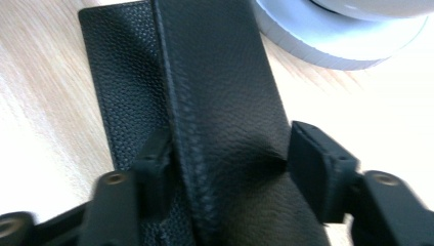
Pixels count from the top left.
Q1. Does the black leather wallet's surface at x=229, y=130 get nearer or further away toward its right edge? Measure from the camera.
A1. further away

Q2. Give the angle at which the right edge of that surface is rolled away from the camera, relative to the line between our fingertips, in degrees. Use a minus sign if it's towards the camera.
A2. 33

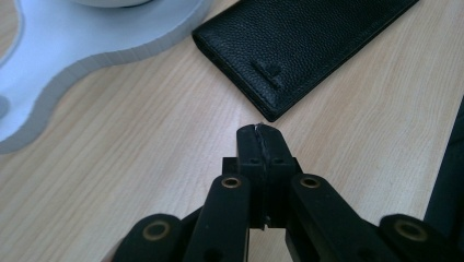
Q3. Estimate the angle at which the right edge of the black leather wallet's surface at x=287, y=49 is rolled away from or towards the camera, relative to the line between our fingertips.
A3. 1° away from the camera

